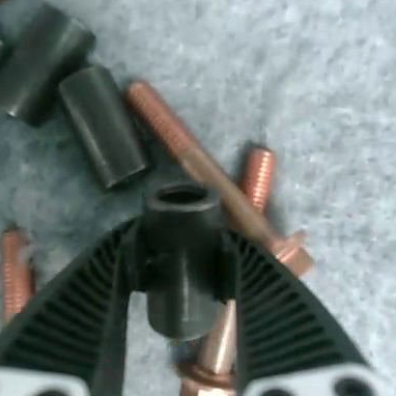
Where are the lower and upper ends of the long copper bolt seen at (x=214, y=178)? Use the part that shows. (x=301, y=275) and (x=130, y=84)
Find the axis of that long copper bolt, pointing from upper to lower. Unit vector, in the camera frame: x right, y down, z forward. [0.66, 0.75, -0.11]
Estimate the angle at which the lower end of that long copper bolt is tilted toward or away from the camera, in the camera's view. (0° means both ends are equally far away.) Toward by 7 degrees
